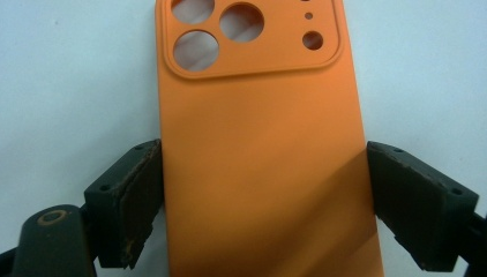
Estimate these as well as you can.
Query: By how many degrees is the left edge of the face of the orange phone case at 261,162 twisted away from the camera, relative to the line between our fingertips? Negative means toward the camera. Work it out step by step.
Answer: Normal (right, down, forward): [0.00, -0.12, -0.99]
Line between the fingertips: [1.00, 0.00, 0.00]
Result: 0
